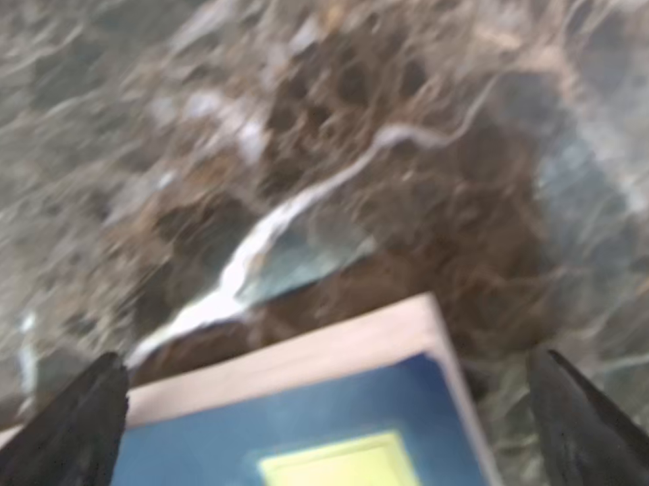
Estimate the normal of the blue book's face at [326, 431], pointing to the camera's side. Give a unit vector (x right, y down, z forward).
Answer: (-0.10, 0.47, -0.88)
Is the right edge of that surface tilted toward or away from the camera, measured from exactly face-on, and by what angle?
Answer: 8 degrees toward.
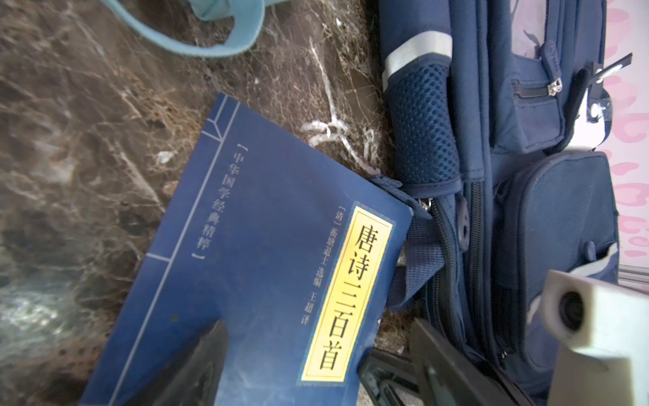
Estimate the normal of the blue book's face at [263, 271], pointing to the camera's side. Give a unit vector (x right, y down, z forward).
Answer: (0.51, 0.01, -0.86)
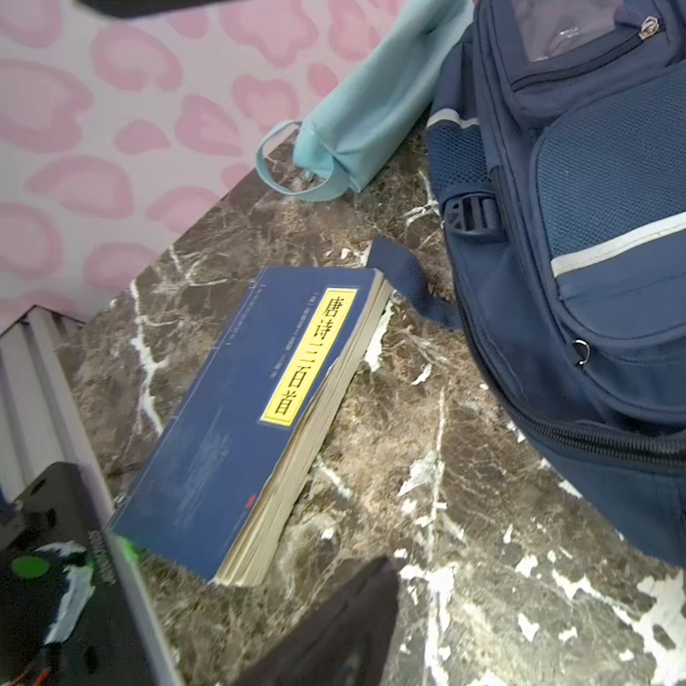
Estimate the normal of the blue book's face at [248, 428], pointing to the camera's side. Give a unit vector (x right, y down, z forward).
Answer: (-0.69, -0.42, -0.59)
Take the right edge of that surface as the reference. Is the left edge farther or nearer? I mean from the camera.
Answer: Farther.
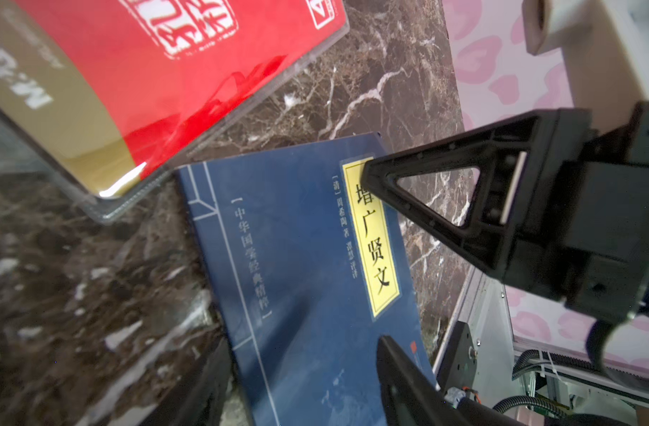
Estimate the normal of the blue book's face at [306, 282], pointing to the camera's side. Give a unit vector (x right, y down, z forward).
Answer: (0.69, -0.05, -0.72)
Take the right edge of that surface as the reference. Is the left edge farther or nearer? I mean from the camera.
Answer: Nearer.
